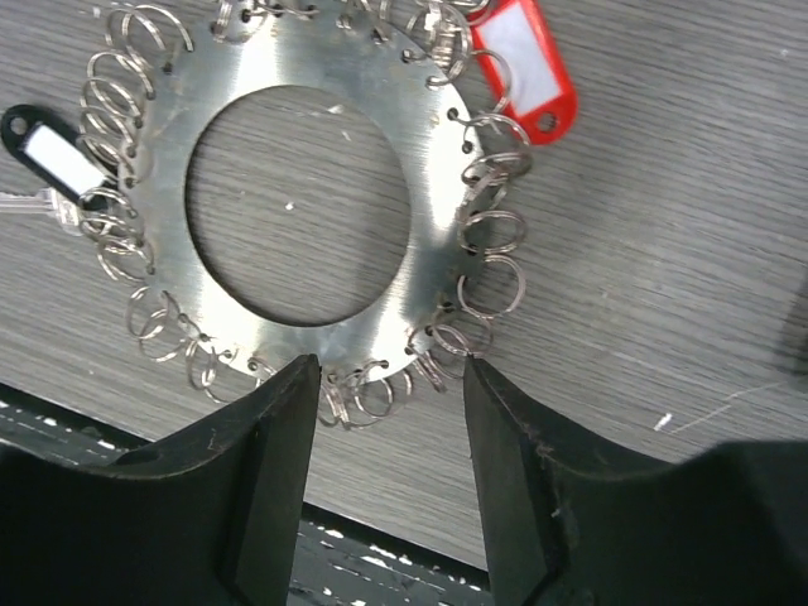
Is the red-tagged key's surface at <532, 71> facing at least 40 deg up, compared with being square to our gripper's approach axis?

no

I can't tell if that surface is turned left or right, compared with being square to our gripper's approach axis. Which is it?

left

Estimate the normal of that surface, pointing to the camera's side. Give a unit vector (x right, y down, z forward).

[-0.24, 0.32, -0.92]

